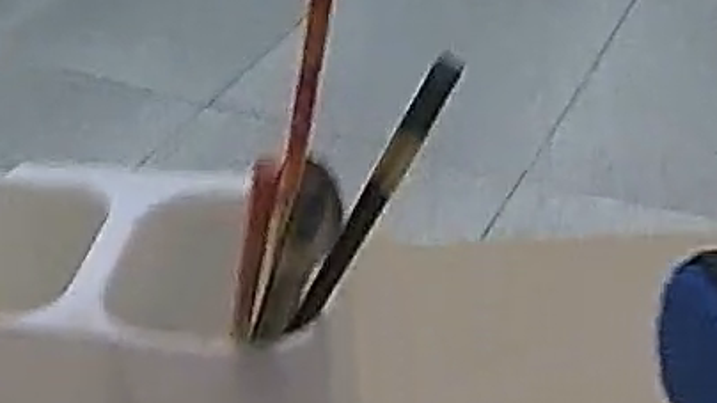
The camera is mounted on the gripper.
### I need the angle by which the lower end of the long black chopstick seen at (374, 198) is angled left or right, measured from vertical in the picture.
30° left.

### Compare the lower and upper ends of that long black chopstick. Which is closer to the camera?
The upper end.

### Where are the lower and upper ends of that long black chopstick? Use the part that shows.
(292, 339) and (454, 56)

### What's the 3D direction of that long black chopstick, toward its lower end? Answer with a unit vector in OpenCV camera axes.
[-0.34, 0.62, 0.70]

